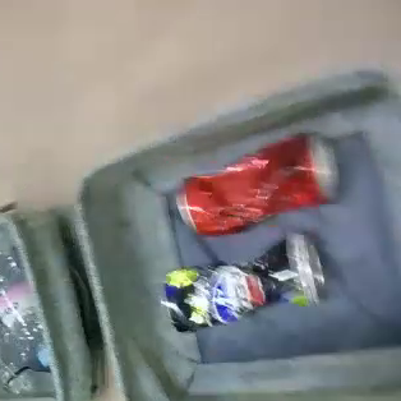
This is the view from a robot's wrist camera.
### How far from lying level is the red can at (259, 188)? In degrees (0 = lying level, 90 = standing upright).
9 degrees

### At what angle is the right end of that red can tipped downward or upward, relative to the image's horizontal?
up by 21 degrees

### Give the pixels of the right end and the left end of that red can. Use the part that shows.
(335, 159) and (181, 218)

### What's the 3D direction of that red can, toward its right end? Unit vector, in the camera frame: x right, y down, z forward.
(0.91, -0.37, -0.21)

